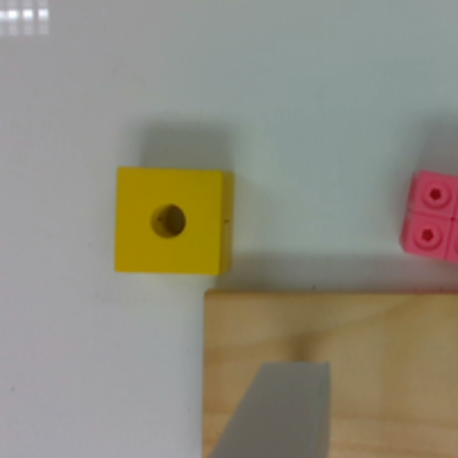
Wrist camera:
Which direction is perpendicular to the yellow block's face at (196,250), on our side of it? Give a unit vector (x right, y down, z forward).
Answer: x=-0.20, y=0.04, z=-0.98
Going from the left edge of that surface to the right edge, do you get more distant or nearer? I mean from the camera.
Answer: nearer
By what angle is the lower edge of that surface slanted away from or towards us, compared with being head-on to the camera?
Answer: 4 degrees away
